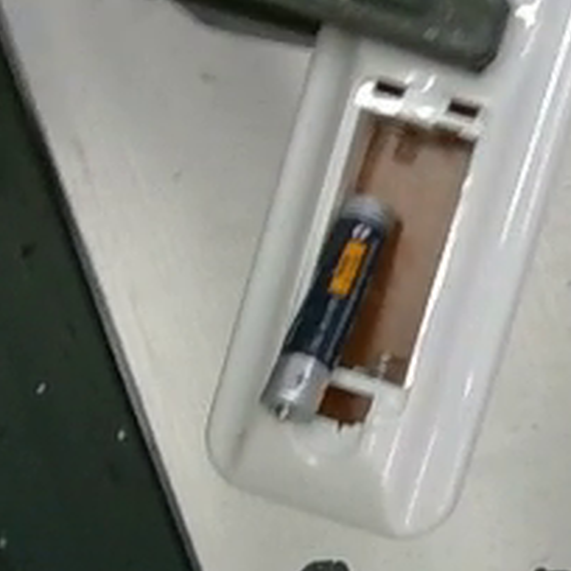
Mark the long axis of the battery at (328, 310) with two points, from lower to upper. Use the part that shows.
(283, 420) and (373, 198)

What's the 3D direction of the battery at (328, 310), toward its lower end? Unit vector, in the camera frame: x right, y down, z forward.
(-0.37, 0.88, -0.29)

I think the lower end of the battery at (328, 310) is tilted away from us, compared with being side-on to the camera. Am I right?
no

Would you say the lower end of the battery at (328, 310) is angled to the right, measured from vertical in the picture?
no

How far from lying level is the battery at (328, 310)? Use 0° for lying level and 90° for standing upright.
14°

